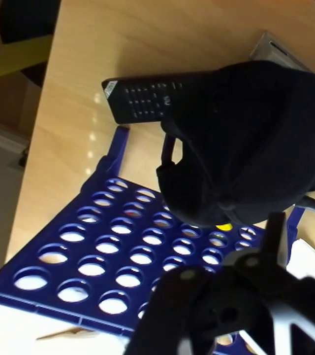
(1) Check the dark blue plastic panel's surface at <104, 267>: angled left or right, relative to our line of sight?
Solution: Right
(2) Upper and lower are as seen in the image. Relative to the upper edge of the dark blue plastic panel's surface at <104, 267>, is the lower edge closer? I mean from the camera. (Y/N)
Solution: Y
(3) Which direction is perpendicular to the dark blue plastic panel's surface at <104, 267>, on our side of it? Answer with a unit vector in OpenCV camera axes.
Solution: (0.33, -0.78, -0.53)
